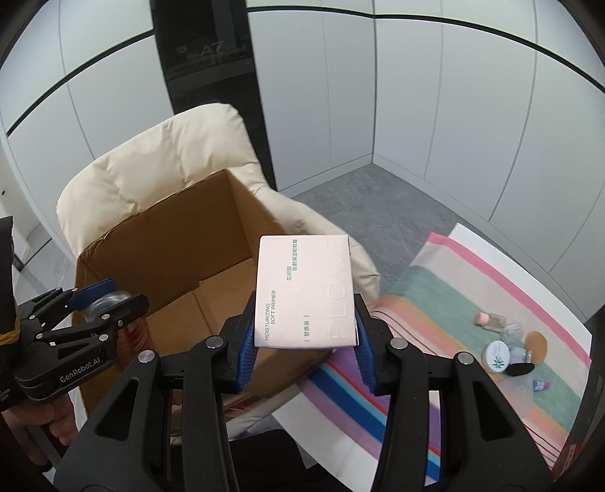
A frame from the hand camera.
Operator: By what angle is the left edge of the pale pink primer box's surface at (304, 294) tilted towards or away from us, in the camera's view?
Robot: 3 deg away
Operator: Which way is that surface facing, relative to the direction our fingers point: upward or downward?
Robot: up
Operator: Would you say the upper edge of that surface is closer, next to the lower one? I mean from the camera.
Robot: nope
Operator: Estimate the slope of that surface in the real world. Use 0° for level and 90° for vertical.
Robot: 15 deg
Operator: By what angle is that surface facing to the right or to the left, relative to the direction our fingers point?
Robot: 4 deg left
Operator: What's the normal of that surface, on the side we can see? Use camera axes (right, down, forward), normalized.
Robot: (-0.05, -0.45, -0.89)
